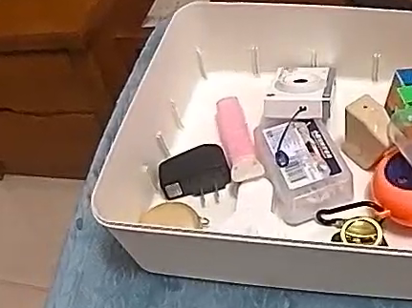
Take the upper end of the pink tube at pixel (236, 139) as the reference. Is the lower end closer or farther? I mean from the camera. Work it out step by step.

Ends: lower (250, 182); upper (224, 96)
Axis, upper to lower (right, down, forward): (0.19, 0.72, -0.67)
Result: closer

